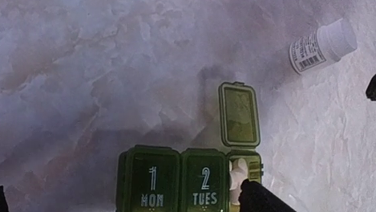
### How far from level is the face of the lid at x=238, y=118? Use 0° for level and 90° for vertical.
6 degrees

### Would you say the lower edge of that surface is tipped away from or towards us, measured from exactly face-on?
Towards

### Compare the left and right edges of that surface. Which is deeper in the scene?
Right

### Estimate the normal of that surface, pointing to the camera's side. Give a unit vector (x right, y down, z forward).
(0.51, -0.31, -0.81)

